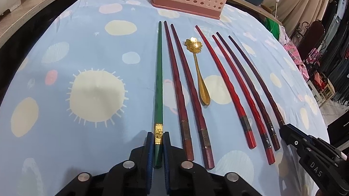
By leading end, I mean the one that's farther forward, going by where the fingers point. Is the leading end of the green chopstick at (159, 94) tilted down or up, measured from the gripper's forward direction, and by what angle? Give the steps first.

Ends: upper (159, 21); lower (158, 168)
Axis, lower to upper (right, down, forward): [-0.05, -0.82, 0.57]
Fingers: [-0.12, -0.27, 0.96]
Result: Up by 40°

